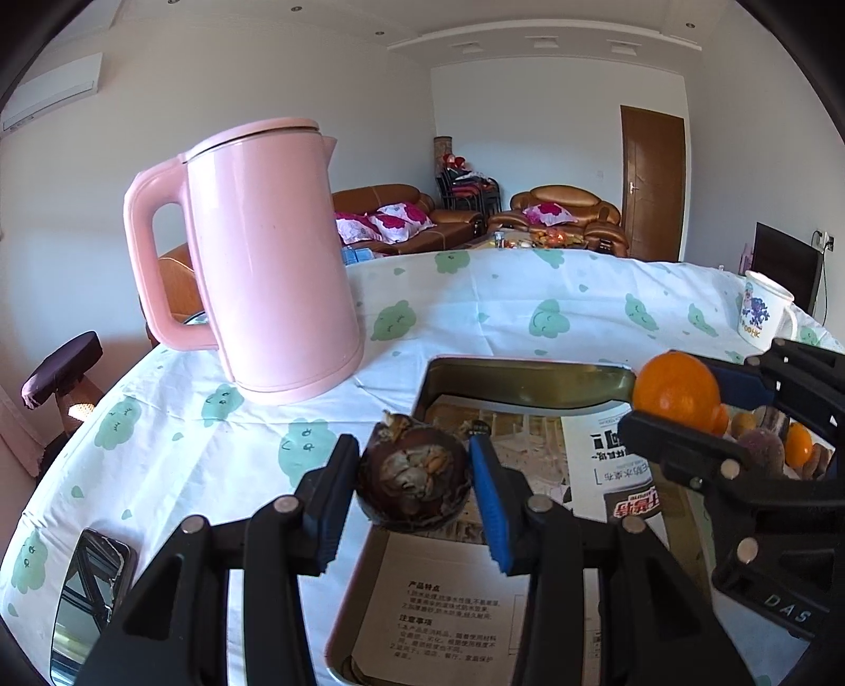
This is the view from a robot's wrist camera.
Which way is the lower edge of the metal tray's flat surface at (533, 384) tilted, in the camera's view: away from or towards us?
Away.

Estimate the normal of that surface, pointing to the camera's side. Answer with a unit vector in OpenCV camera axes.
[-0.23, 0.56, -0.80]

